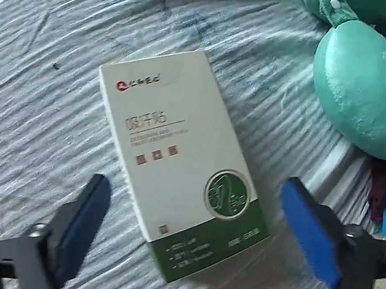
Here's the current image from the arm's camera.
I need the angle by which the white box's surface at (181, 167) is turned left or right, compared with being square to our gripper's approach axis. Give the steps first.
Normal (right, down, forward): x=0.33, y=-0.20, z=-0.92
Fingers: x=-0.01, y=-0.39, z=0.92
Result: right by 22 degrees
